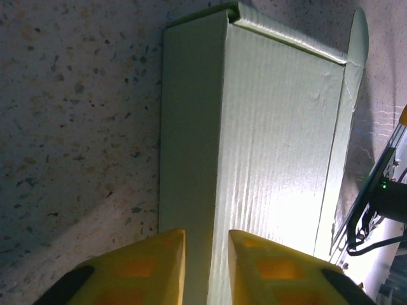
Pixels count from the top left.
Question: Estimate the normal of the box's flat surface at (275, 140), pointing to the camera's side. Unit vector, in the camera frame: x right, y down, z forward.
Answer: (0.65, 0.21, -0.73)

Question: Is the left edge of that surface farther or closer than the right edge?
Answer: closer

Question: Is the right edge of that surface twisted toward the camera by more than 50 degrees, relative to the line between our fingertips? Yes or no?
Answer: no

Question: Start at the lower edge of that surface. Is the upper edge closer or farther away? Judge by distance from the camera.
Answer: closer

